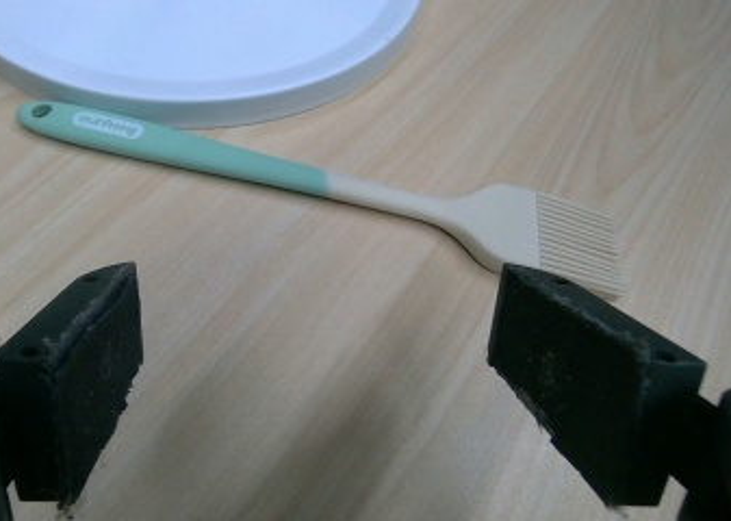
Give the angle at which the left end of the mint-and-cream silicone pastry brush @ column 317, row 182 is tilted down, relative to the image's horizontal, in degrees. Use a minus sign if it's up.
-13
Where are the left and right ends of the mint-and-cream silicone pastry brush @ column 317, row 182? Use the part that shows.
column 18, row 112 and column 635, row 258
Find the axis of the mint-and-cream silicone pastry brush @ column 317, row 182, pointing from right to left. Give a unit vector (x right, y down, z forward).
(-0.96, -0.24, -0.13)
